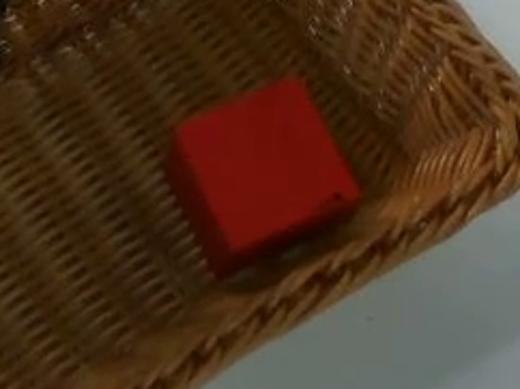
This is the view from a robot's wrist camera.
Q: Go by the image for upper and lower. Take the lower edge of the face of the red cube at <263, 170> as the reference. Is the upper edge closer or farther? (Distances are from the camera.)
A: farther
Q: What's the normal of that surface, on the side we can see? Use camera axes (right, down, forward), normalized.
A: [0.12, -0.34, -0.93]
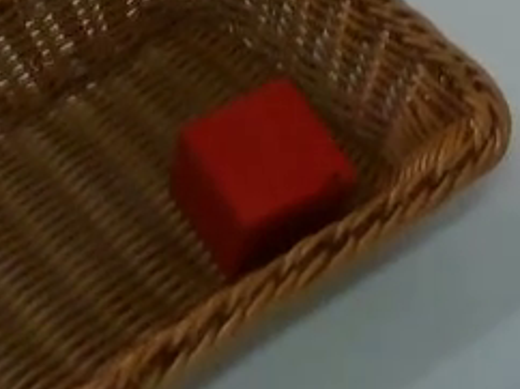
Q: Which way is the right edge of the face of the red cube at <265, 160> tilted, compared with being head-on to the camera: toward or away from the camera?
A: away from the camera
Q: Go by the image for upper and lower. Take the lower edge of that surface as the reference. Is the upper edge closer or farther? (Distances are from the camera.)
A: farther
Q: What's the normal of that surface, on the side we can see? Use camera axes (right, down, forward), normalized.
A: [0.12, -0.53, -0.84]
